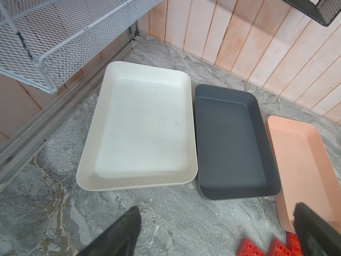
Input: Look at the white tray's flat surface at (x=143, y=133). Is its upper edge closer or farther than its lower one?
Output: Farther.
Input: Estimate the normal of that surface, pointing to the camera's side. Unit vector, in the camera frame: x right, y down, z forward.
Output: (0.07, -0.50, -0.86)
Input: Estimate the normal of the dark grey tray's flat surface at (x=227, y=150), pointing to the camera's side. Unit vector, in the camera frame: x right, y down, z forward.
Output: (0.07, -0.51, -0.86)
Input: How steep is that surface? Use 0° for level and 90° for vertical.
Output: 1 degree.
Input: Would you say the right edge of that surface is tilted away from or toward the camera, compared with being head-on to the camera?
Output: Away from the camera.
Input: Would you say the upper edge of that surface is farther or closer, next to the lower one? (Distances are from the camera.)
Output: Farther.
